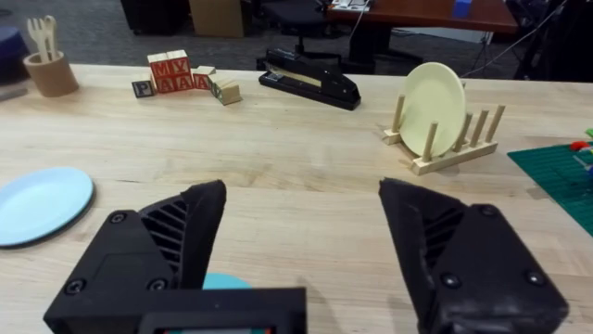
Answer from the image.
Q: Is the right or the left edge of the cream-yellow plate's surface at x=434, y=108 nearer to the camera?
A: the right edge
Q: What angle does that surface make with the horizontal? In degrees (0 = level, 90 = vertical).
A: 80°
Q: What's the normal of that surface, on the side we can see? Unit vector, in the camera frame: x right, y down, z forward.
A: (-0.94, 0.07, -0.33)
